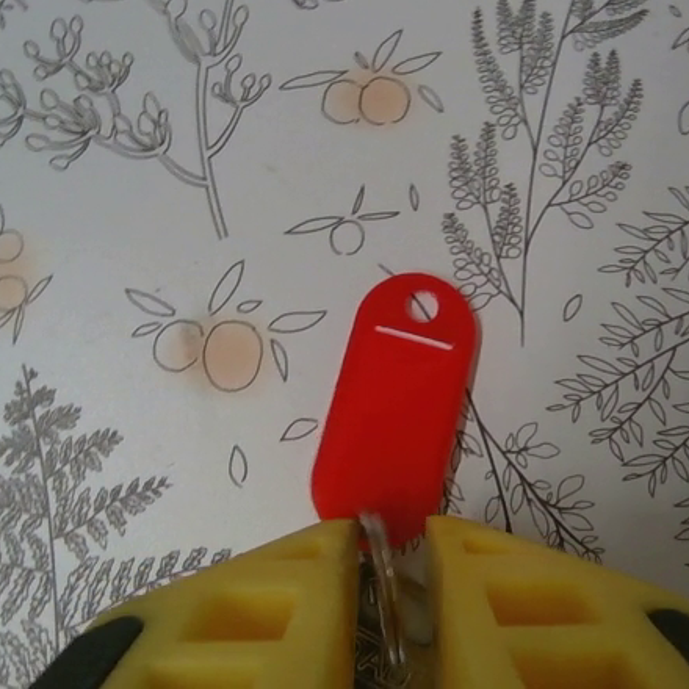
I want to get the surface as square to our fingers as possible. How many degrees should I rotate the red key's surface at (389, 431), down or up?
Turn it 36° down.
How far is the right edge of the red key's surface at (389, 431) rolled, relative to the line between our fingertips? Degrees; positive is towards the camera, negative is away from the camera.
3
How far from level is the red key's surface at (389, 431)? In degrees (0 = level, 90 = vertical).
5°.
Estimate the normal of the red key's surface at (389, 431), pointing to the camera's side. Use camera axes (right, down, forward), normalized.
[-0.12, -0.14, -0.98]
